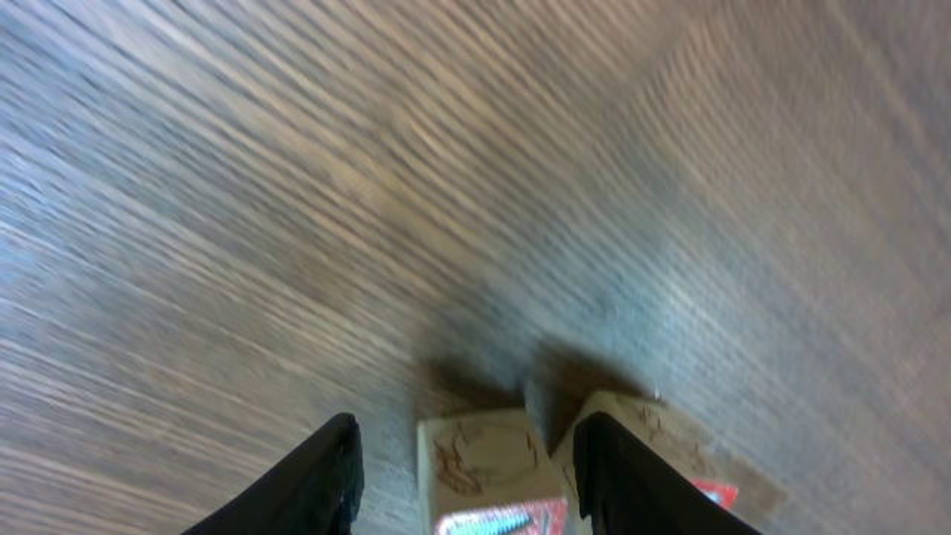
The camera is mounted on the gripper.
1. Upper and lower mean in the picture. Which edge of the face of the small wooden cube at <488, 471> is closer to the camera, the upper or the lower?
lower
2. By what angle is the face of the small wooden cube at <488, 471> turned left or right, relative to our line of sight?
5° right
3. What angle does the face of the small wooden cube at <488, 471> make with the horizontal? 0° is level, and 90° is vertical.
87°
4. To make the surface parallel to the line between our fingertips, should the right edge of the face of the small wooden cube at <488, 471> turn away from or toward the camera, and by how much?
turn it 2° toward the camera
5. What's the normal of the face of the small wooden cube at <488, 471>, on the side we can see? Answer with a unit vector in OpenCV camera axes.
(0.05, -0.91, -0.42)
